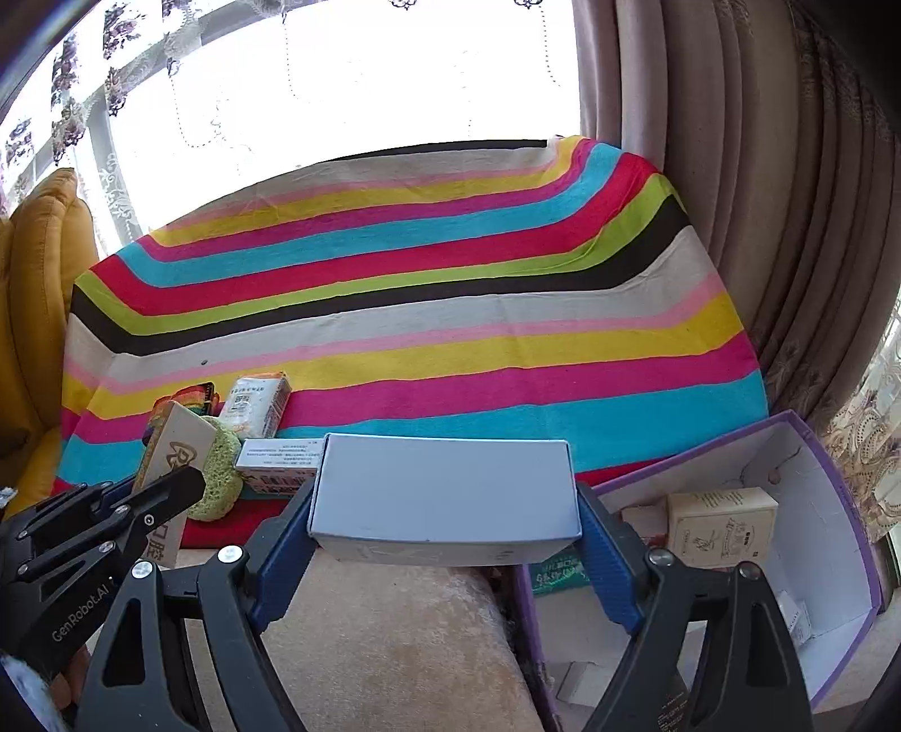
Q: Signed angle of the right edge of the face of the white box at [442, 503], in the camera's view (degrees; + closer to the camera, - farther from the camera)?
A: 0
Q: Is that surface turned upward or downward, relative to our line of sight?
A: upward
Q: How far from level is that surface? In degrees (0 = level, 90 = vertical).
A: 10 deg
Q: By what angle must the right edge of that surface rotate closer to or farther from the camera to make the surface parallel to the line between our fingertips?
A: 0 deg
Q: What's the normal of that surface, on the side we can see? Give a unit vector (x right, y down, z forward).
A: [0.01, -0.65, -0.76]
